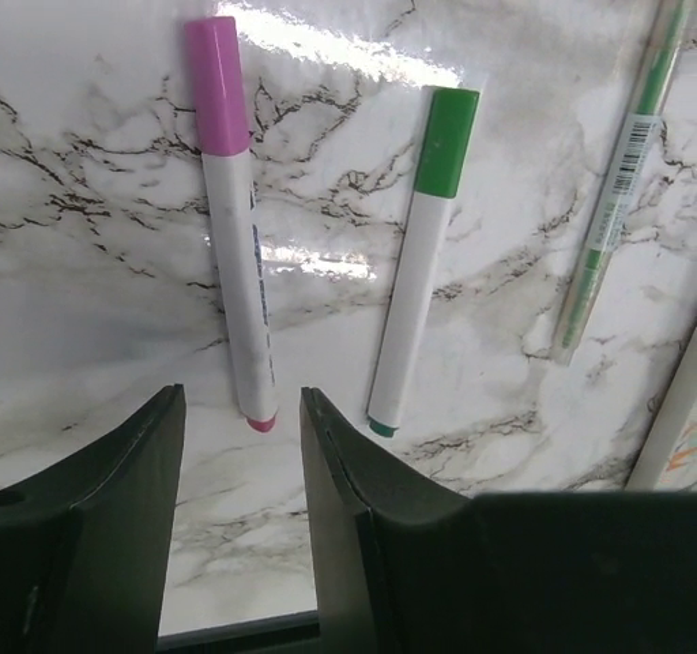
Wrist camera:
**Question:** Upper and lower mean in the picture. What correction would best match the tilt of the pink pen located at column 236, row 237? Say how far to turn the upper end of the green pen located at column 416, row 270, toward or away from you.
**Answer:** turn it toward me by 10°

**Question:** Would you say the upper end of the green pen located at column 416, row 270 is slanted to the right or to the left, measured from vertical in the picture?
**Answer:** to the right

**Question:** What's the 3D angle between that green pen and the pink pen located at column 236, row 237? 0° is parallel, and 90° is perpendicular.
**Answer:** 12°

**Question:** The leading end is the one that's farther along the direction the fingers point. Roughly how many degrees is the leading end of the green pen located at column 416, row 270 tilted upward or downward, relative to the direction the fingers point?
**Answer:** upward by 69°

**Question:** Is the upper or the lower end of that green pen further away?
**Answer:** the lower end

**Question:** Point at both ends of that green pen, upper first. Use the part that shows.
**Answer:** column 457, row 88 and column 378, row 435

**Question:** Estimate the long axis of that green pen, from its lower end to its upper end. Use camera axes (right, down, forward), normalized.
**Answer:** x=0.15, y=-0.88, z=-0.46

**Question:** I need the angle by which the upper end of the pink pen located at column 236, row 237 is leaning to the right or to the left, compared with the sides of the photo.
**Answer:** to the left by 8°

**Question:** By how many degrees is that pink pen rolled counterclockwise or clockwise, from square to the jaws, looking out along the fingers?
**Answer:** counterclockwise by 5°

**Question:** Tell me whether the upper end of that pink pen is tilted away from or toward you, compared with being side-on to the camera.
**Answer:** toward me

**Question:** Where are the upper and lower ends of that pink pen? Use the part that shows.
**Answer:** column 206, row 16 and column 262, row 432

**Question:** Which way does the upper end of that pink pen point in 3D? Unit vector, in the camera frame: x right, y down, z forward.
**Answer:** x=0.00, y=-0.81, z=-0.59

